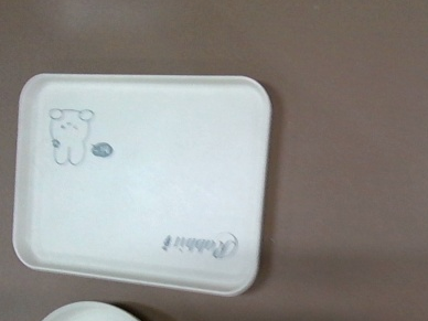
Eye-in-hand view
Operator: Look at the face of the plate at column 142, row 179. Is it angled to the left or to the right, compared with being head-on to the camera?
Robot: Left.
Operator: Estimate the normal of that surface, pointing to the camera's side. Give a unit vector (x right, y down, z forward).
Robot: x=-0.51, y=-0.14, z=-0.85
